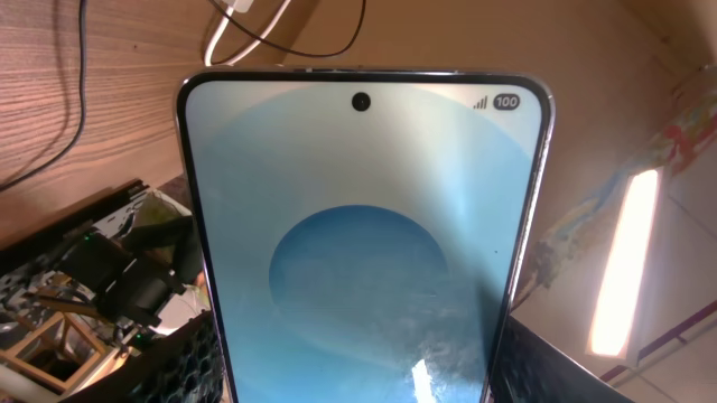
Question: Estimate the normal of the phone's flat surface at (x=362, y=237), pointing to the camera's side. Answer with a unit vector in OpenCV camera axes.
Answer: [-0.03, 0.36, -0.93]

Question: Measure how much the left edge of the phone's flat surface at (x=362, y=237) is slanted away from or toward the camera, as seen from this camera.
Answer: Away by 2 degrees

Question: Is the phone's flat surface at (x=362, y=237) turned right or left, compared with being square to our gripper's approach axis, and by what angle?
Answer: Left by 2 degrees

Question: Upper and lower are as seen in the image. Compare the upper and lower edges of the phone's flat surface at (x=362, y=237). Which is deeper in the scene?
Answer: Lower

